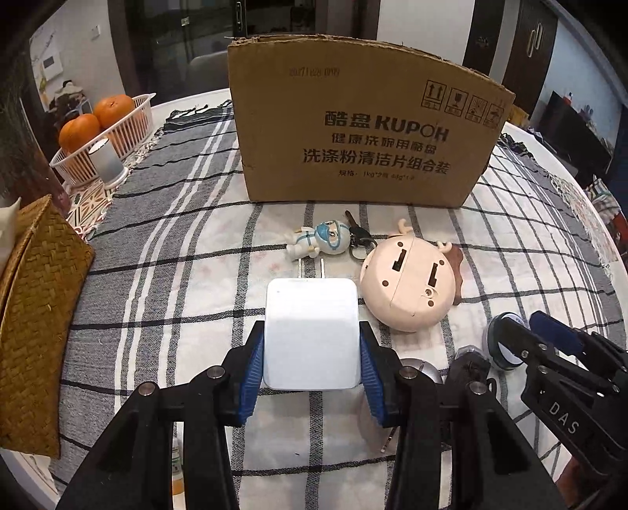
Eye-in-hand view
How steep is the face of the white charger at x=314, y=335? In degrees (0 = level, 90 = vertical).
9°
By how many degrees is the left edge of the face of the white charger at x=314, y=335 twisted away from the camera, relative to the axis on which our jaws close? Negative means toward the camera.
-1
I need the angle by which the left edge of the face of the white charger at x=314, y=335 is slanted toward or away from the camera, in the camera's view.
3° toward the camera
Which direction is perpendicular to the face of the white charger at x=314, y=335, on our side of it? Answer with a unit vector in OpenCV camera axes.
[0.04, -0.43, -0.90]
